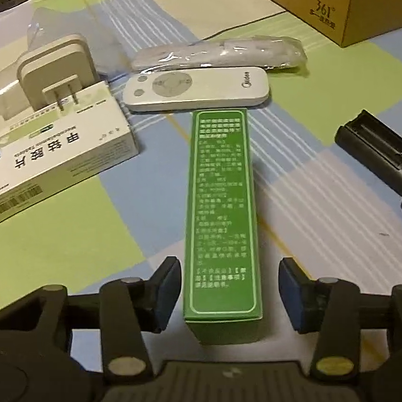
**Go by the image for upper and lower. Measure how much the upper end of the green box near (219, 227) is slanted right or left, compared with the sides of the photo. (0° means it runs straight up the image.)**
1° left

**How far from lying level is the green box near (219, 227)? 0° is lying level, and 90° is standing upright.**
3°

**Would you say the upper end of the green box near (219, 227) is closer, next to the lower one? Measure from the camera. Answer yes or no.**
no

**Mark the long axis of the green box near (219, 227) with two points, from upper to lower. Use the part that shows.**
(218, 109) and (222, 344)

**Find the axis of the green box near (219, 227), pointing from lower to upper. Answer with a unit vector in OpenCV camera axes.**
(0.02, -0.82, 0.57)

